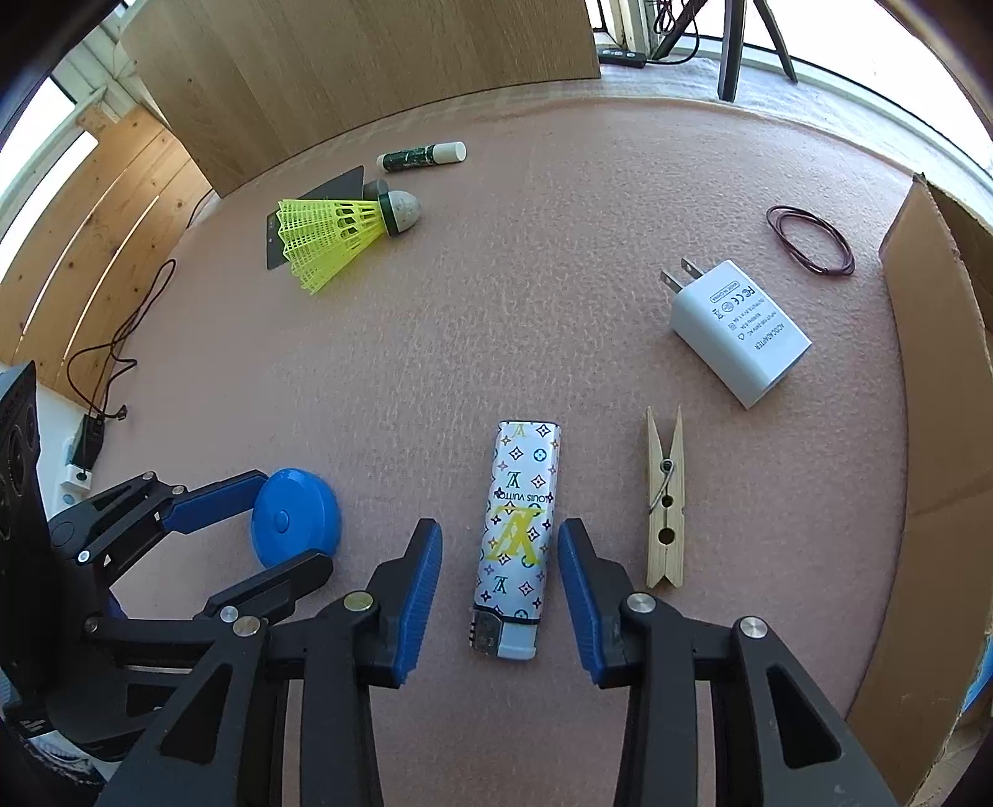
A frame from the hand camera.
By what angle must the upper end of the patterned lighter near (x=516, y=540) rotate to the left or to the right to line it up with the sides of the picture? Turn it 8 deg left
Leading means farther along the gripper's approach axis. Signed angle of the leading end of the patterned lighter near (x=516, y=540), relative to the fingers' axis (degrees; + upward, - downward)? 58
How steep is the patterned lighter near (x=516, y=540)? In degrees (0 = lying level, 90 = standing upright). 0 deg
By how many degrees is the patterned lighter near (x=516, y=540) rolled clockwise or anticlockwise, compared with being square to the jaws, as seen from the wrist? 9 deg clockwise
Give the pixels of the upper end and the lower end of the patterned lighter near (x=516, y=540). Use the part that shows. (x=532, y=420) and (x=499, y=659)
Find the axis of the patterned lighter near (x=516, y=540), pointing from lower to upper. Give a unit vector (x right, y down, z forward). x=0.14, y=-0.92, z=0.36
